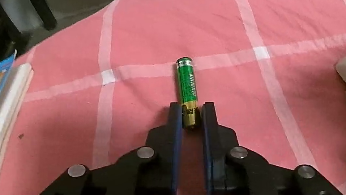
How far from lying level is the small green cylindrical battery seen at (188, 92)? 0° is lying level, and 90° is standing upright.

4 degrees

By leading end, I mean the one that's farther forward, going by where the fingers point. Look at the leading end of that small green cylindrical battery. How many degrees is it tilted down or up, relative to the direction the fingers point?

37 degrees up

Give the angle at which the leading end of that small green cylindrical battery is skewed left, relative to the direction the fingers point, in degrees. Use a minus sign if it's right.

8

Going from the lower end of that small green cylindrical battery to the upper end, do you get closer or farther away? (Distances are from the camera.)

Farther away

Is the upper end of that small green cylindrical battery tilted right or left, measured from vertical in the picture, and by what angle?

8 degrees left

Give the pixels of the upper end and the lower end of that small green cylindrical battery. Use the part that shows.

(183, 57) and (192, 128)

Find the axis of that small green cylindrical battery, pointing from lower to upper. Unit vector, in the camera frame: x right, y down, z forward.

[-0.08, -0.89, 0.45]

